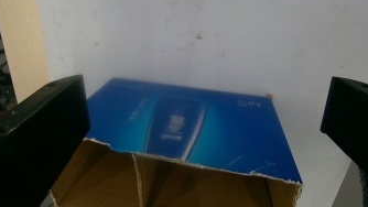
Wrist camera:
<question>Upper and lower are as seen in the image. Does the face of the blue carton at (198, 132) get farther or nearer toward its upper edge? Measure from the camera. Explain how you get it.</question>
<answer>Normal (right, down, forward): x=0.09, y=-0.87, z=-0.48
Result: Farther.</answer>
